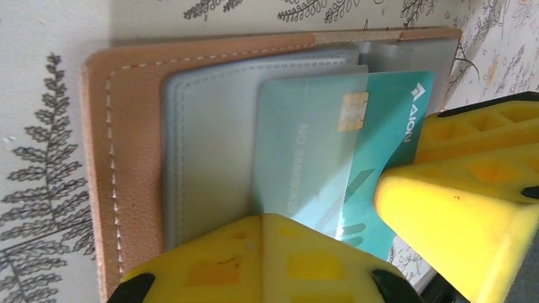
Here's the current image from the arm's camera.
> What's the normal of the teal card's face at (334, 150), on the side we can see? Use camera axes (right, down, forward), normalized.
[0.43, 0.48, -0.76]
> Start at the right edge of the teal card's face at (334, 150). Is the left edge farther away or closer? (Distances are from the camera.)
closer
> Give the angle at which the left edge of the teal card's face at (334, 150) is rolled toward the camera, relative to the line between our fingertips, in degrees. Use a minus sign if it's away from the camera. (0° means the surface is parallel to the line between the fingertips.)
24
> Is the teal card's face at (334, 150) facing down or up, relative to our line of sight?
down
